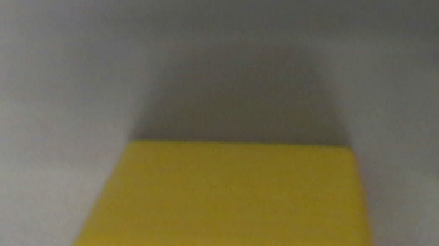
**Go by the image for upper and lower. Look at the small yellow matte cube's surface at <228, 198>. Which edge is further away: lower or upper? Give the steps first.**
Normal (right, down, forward): x=0.00, y=-0.94, z=-0.34
Result: The upper edge

